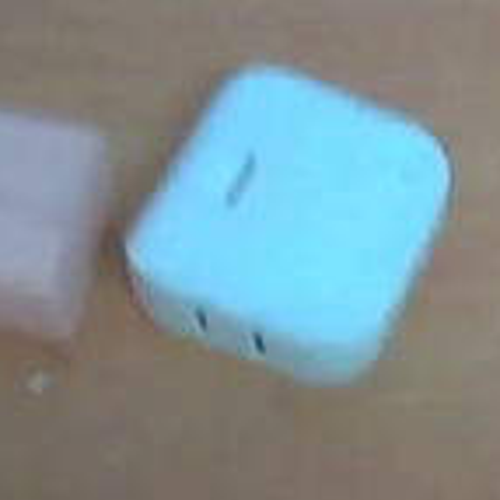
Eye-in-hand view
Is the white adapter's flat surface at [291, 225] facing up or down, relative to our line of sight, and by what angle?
Up by 37 degrees

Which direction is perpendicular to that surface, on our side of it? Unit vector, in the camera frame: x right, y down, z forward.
[0.00, -0.58, -0.81]

